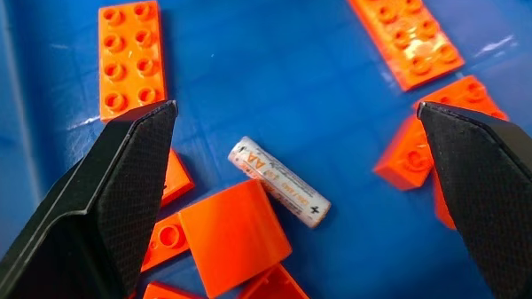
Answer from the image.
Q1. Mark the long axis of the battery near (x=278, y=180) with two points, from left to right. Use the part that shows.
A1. (x=235, y=144) and (x=324, y=217)

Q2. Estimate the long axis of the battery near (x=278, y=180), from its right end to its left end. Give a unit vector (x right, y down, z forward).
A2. x=-0.78, y=-0.63, z=0.02

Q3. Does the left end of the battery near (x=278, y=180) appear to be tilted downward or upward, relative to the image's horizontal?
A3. up

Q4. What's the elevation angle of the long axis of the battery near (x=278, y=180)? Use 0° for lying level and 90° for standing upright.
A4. 3 degrees

